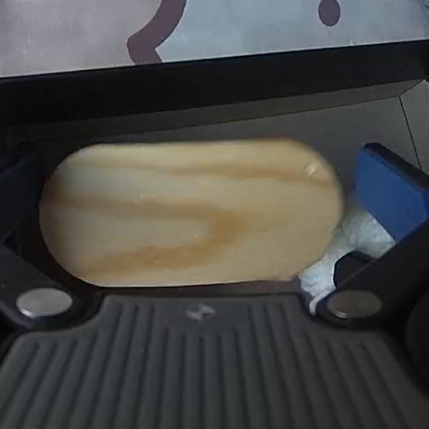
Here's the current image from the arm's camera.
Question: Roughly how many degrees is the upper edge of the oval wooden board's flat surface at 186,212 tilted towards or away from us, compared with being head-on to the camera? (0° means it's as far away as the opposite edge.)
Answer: 23° towards us

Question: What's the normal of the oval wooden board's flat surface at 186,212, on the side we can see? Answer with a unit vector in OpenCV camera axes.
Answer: (0.03, 0.39, -0.92)

